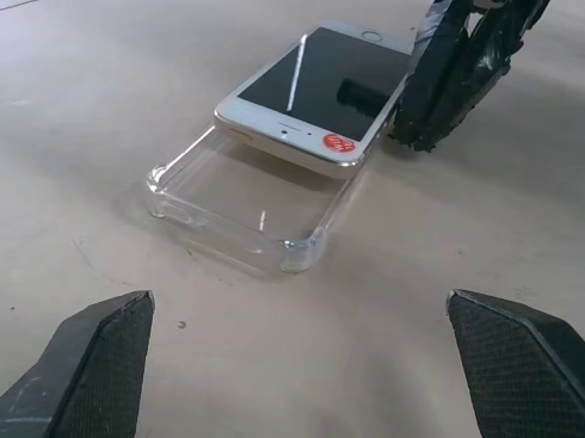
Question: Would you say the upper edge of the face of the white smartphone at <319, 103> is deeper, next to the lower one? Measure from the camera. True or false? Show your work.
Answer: Normal (right, down, forward): [0.16, -0.73, -0.66]
Result: true

